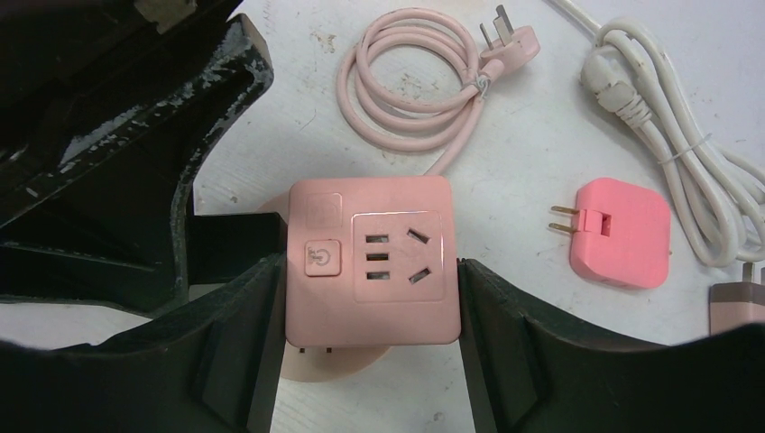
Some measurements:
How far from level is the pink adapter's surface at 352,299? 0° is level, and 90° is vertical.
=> 9 deg
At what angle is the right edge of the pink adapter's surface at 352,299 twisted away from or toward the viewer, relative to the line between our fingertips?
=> 3 deg toward
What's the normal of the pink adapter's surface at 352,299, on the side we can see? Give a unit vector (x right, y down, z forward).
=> (-0.04, -0.21, -0.98)
